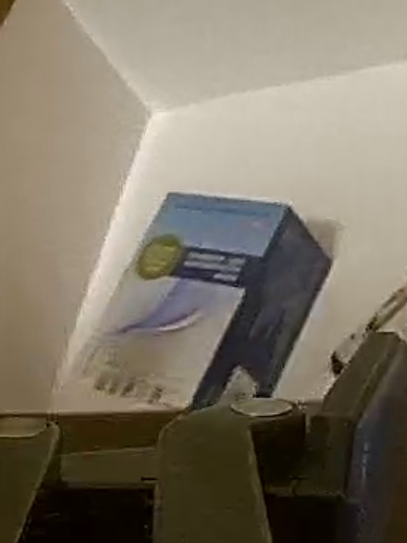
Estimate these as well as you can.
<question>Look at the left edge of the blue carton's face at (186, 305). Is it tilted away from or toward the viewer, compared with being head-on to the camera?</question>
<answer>Away.</answer>
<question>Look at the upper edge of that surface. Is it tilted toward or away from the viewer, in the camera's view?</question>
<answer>Away.</answer>
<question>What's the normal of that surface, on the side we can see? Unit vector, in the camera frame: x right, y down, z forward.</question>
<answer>x=-0.50, y=-0.55, z=-0.67</answer>
